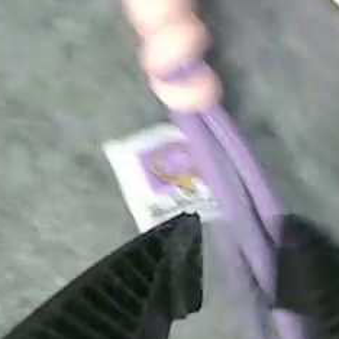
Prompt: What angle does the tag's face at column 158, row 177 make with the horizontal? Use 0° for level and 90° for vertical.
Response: 4°

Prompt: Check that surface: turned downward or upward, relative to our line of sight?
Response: downward

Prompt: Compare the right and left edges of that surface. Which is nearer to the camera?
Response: the right edge

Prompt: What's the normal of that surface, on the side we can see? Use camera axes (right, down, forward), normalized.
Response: [-0.18, 0.43, -0.88]

